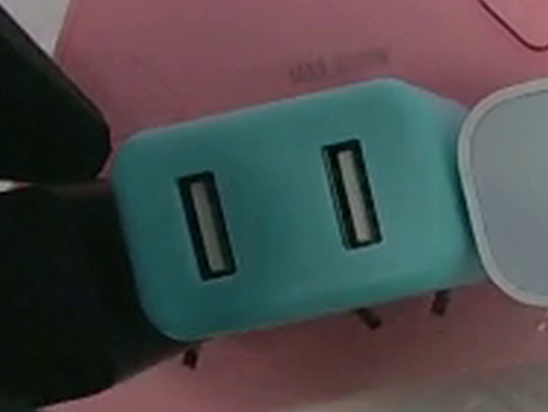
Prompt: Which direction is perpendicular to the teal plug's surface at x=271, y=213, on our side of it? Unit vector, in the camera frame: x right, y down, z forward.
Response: [-0.33, 0.02, -0.94]

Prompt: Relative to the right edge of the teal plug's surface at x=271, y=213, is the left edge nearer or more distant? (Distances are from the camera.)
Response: more distant

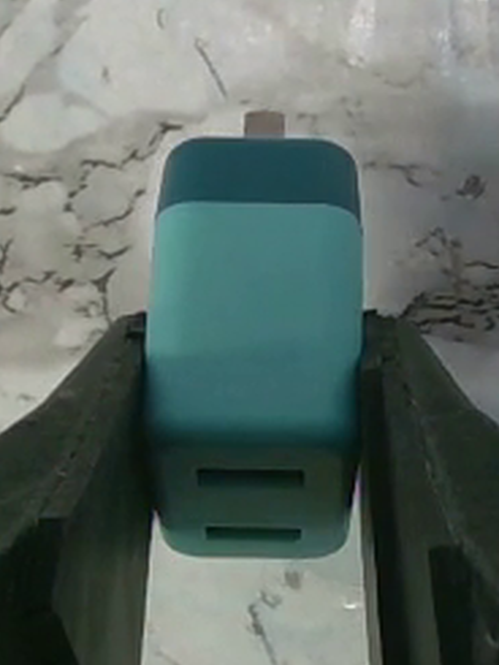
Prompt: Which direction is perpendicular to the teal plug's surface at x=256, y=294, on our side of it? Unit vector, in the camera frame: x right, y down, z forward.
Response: [-0.04, -0.49, -0.87]

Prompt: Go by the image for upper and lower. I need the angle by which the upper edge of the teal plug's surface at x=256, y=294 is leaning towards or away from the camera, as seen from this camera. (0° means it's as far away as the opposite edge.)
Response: 32 deg away from the camera

